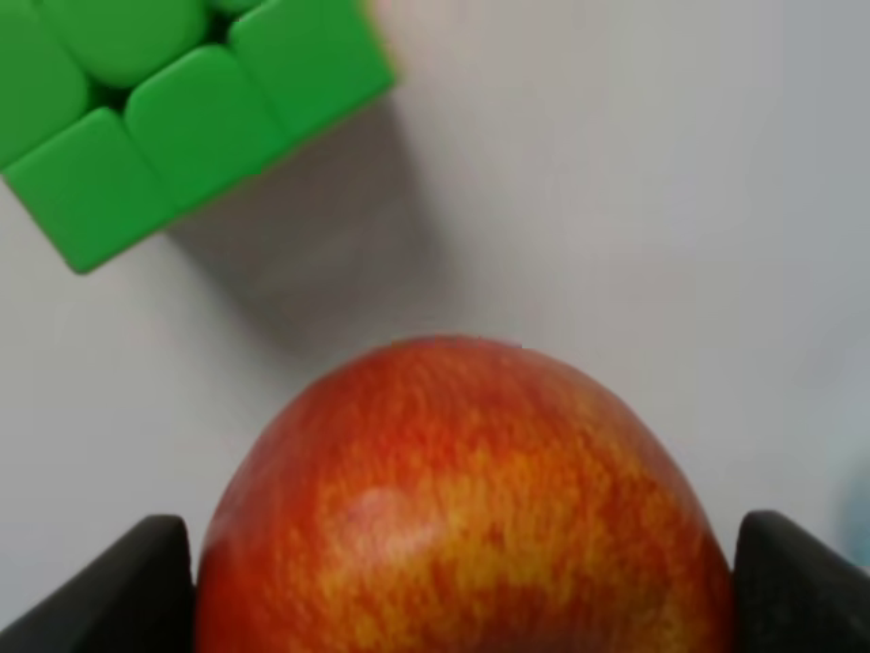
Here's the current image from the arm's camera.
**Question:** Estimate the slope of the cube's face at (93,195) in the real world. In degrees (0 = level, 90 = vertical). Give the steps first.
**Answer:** Normal (right, down, forward): [0.10, 0.38, -0.92]
Up: [0.13, 0.36, -0.92]
Result: 2 degrees.

